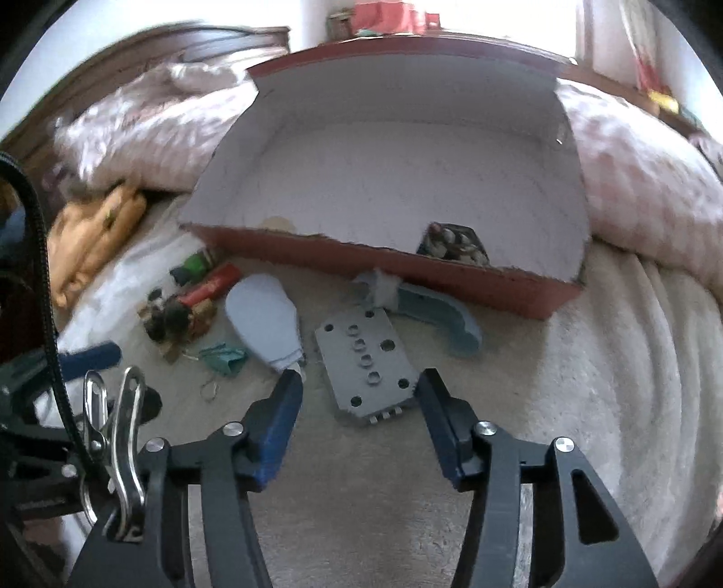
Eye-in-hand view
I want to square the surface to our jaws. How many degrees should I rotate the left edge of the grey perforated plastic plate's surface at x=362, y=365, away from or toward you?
turn it toward me by 9°
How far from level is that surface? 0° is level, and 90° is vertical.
3°
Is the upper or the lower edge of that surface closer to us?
lower
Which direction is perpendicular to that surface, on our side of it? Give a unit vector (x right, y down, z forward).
(-0.15, -0.63, -0.76)
